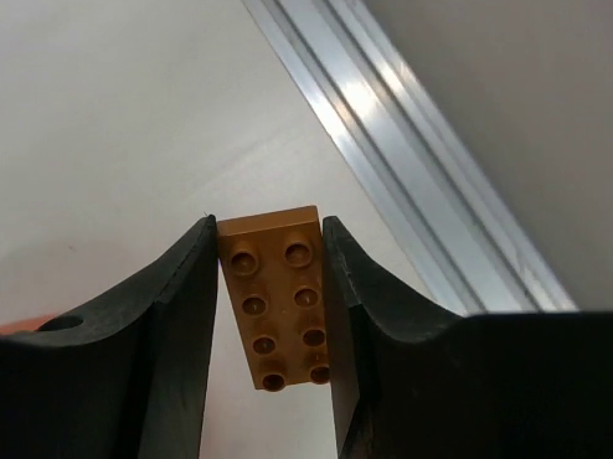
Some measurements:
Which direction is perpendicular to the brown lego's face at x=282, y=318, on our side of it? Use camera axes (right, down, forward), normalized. (0.08, 0.49, -0.87)
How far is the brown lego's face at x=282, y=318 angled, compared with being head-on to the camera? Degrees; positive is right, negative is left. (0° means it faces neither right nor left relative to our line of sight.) 3
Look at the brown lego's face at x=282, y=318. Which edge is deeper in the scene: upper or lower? The lower edge
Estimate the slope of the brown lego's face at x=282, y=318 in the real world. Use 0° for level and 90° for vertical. 31 deg
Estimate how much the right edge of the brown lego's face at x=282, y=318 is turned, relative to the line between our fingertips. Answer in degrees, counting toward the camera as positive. -3
